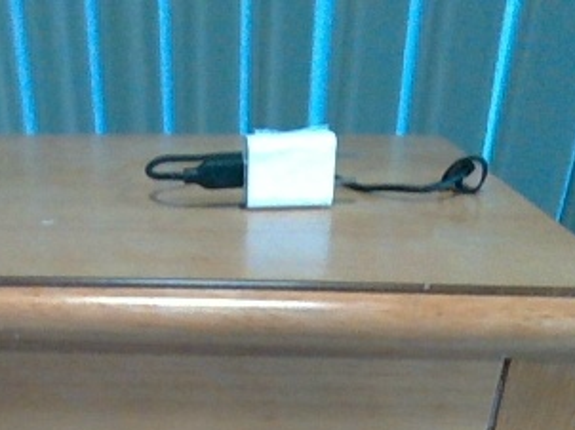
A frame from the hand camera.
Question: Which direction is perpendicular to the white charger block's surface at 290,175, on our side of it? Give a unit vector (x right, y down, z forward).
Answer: x=0.26, y=0.09, z=-0.96

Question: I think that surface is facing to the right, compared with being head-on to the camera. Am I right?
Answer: Yes

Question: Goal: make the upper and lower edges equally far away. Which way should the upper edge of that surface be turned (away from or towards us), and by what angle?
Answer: Turn it 2 degrees away from us

